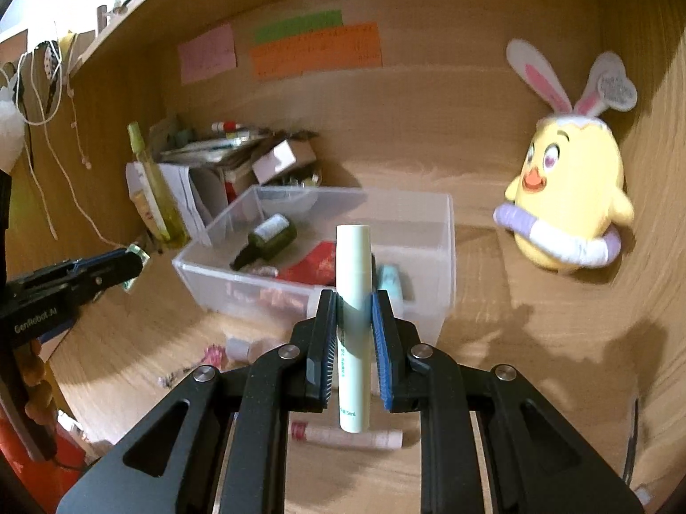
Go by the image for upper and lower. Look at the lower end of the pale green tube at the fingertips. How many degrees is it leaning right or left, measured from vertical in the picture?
0°

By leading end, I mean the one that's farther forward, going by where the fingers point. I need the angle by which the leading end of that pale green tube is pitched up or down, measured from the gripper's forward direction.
up by 68°

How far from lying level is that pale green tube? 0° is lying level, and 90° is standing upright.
48°

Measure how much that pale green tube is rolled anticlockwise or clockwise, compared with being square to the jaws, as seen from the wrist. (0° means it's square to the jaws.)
0°

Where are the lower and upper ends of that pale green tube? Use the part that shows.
354,433 and 354,224

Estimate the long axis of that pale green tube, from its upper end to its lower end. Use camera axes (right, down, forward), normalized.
[0.00, 1.00, -0.03]

